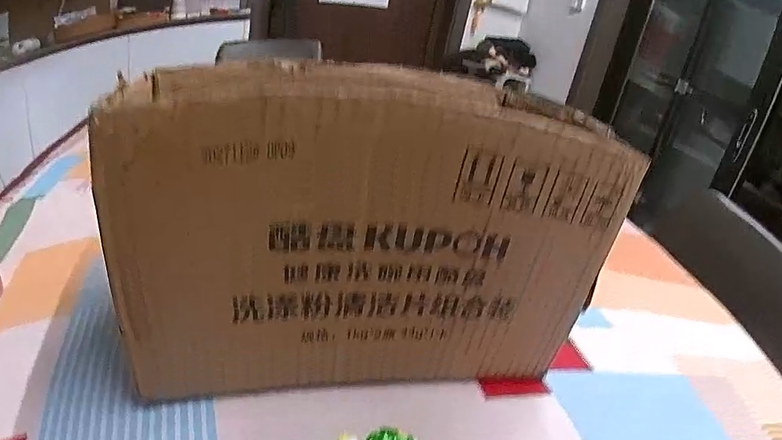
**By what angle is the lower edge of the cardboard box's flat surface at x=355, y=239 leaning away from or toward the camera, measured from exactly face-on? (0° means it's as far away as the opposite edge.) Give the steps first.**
Normal (right, down, forward): [0.24, 0.42, -0.88]
Result: Away from the camera by 27°.

